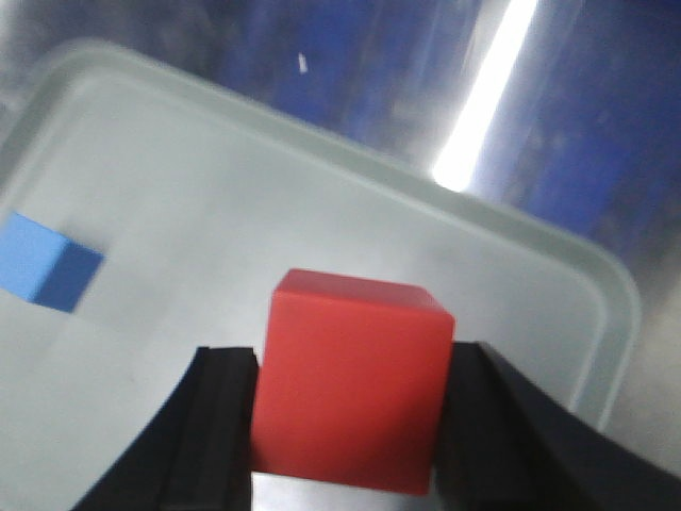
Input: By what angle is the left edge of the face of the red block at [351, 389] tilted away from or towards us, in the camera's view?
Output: towards by 2 degrees
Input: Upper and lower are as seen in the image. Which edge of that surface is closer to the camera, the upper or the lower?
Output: upper
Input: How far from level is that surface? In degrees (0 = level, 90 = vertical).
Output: 20 degrees
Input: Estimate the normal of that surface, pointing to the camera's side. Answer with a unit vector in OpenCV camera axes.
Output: [0.02, 0.08, -1.00]
